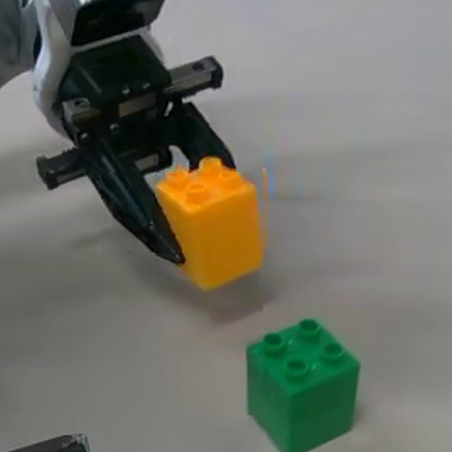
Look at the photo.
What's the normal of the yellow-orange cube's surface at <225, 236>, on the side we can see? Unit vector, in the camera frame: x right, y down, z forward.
x=0.44, y=0.41, z=-0.80
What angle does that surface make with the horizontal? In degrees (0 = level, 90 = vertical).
87 degrees
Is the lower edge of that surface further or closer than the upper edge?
Further
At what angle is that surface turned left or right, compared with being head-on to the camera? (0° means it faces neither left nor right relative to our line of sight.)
Right by 29 degrees
